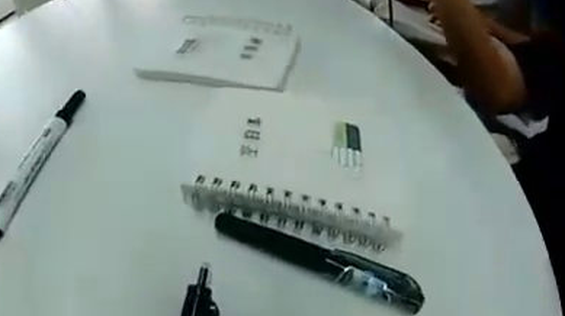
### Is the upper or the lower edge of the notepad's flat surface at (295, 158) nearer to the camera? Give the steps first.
Normal (right, down, forward): (0.08, -0.65, -0.75)
Result: Lower.

